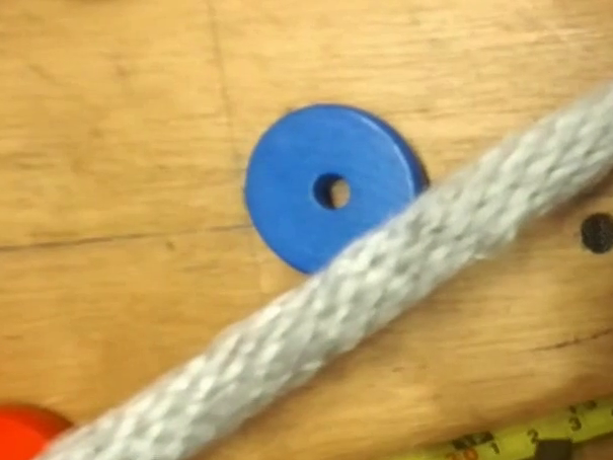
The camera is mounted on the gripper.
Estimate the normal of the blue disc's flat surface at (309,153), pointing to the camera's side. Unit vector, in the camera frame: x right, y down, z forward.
[-0.35, -0.02, -0.93]
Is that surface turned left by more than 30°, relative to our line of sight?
no
